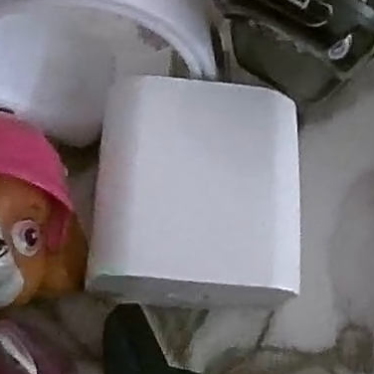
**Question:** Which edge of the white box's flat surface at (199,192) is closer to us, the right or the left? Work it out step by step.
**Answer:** Normal (right, down, forward): x=0.17, y=-0.34, z=-0.93
Result: Left.

